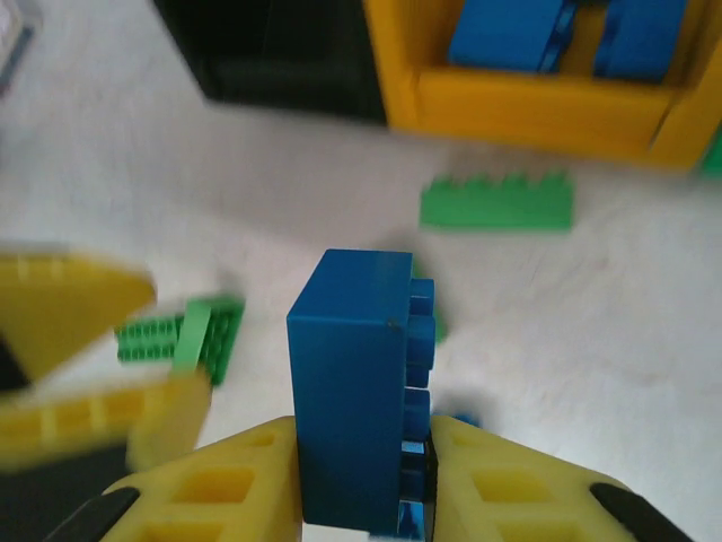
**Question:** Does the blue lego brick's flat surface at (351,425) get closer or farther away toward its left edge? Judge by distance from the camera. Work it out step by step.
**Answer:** Normal (right, down, forward): (-0.14, 0.35, -0.93)
Result: Farther away

